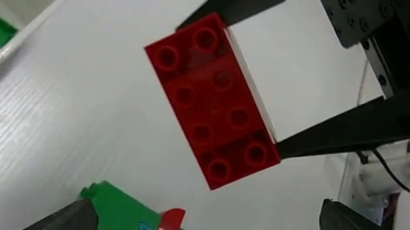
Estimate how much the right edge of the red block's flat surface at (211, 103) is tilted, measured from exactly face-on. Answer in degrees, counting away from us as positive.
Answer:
-7
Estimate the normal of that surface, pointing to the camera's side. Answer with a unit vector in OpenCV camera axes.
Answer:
(-0.13, 0.08, -0.99)
